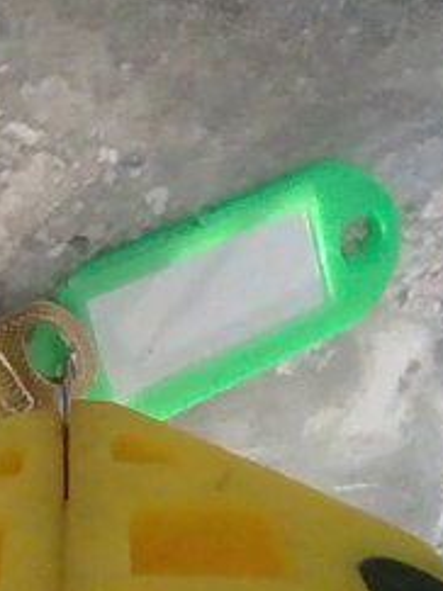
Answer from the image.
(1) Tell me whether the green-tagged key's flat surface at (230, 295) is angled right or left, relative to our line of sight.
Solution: right
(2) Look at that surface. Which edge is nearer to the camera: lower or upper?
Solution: upper
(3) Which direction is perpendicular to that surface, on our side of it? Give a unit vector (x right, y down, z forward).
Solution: (0.50, 0.39, -0.77)
